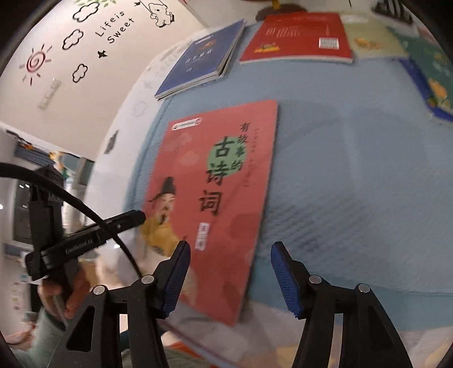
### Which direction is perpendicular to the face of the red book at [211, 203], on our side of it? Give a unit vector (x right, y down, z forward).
(-0.48, -0.31, -0.82)

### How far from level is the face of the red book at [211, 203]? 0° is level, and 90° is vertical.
1 degree

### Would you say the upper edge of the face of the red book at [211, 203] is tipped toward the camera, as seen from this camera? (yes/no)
No

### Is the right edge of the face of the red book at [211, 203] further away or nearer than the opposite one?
Nearer

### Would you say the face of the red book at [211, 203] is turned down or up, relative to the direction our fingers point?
Up

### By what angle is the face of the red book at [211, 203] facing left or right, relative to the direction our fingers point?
Left by 32 degrees

